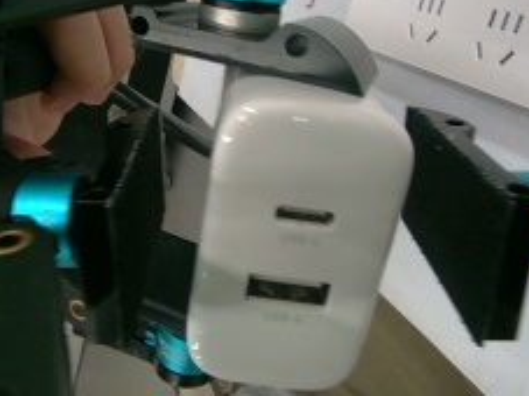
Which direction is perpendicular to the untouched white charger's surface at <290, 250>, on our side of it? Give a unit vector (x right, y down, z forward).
x=-0.02, y=0.46, z=-0.89
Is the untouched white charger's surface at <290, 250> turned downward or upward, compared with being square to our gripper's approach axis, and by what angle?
0°.
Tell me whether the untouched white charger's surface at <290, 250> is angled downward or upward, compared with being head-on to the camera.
Down.
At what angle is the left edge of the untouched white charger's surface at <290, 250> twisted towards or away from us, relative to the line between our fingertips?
5° away.
